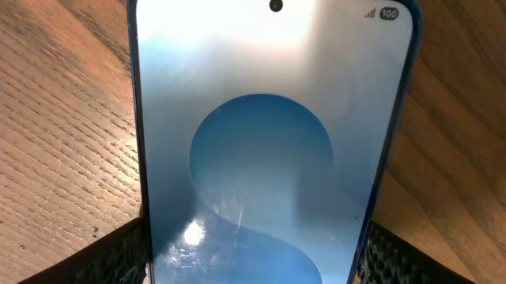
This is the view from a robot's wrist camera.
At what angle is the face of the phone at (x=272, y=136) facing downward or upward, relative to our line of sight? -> down by 17 deg
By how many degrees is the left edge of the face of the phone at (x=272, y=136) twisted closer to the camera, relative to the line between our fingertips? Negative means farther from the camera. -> 0
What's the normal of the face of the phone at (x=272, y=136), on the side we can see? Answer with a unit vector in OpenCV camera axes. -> [-0.01, 0.31, -0.95]
